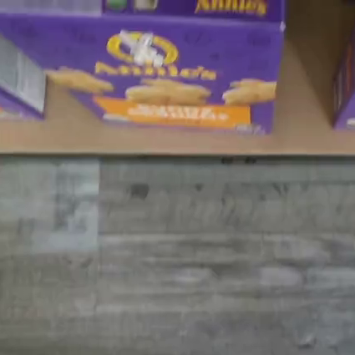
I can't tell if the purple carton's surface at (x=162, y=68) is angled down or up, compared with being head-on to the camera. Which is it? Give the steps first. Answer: Normal (right, down, forward): x=-0.06, y=0.99, z=-0.16
Result: down
